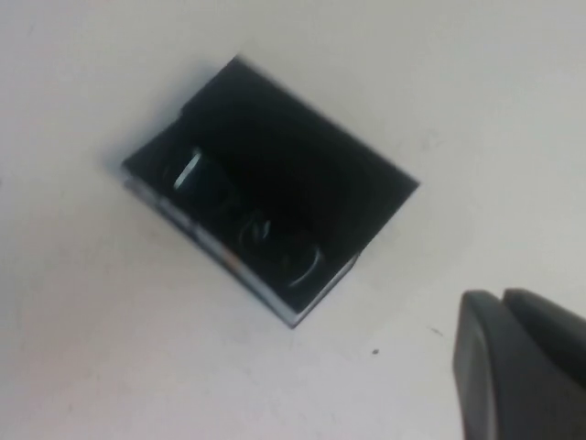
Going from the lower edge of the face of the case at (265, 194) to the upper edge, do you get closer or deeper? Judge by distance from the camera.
deeper
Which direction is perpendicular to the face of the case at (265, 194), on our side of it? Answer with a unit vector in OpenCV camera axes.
x=0.02, y=-0.35, z=-0.94
